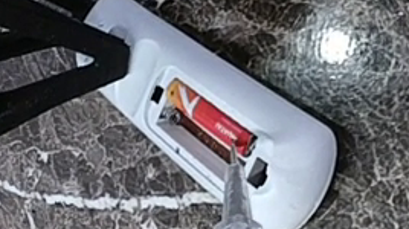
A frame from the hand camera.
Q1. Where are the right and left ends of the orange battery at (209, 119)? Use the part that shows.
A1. (252, 149) and (167, 87)

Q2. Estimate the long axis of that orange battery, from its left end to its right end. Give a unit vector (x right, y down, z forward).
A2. x=0.66, y=0.48, z=-0.58

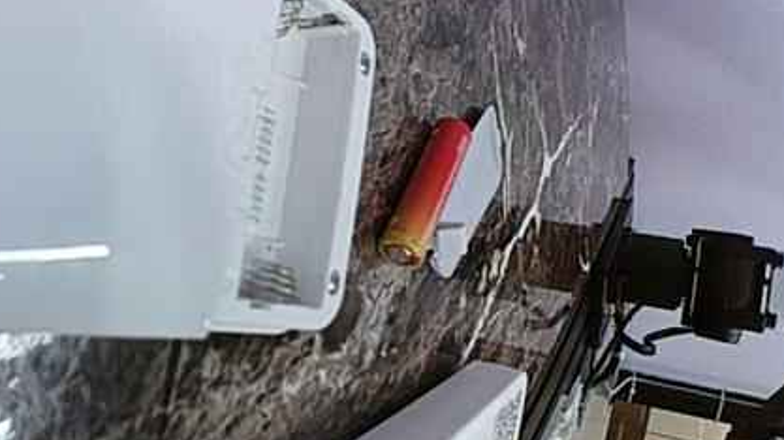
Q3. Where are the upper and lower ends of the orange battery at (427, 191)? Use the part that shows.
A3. (459, 119) and (393, 263)

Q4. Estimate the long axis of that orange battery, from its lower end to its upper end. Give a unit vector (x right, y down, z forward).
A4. x=0.37, y=-0.73, z=0.57

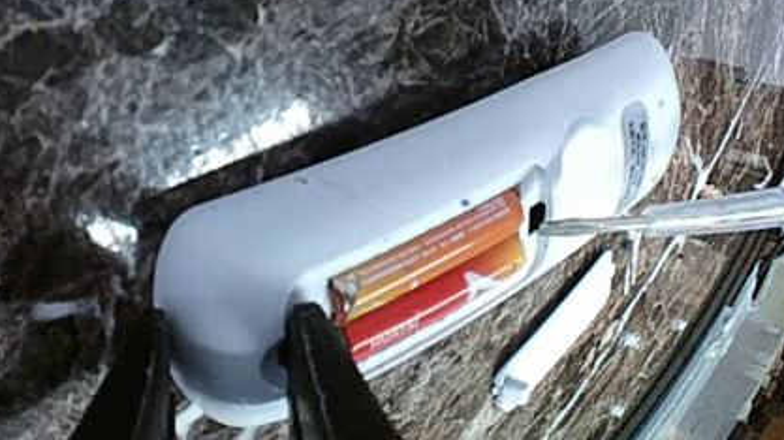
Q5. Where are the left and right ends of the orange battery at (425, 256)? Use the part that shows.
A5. (327, 305) and (521, 203)

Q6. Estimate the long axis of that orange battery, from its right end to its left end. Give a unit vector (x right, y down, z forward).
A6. x=-0.78, y=0.35, z=-0.52

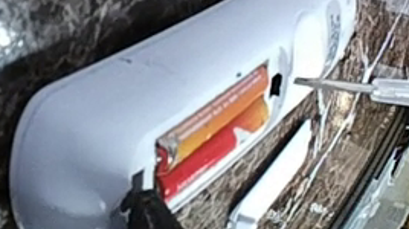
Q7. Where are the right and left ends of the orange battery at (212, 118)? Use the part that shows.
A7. (270, 71) and (153, 162)

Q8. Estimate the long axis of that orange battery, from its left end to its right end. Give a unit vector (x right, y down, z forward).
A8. x=0.58, y=-0.44, z=0.69

